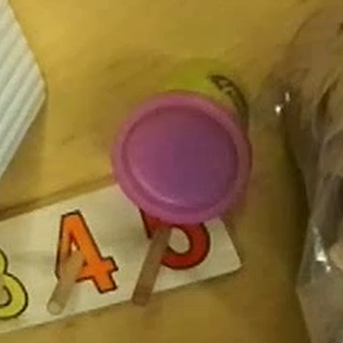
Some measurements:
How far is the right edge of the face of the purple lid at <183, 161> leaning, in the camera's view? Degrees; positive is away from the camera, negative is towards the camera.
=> -17
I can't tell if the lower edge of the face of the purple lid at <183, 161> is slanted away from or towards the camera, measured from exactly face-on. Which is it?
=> Away.
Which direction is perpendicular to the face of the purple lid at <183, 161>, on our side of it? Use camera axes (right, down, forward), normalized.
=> (-0.27, 0.39, -0.88)
